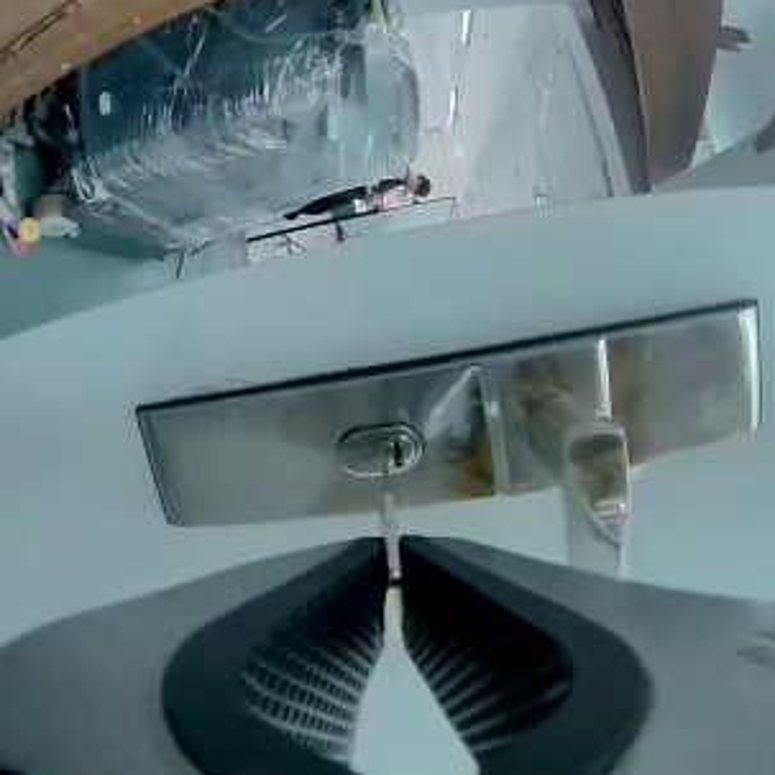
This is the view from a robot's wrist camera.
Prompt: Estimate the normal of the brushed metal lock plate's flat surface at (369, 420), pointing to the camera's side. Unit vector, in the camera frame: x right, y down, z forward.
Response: (-0.06, 0.19, -0.98)

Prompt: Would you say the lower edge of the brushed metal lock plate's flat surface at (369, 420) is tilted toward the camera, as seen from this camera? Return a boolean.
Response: False

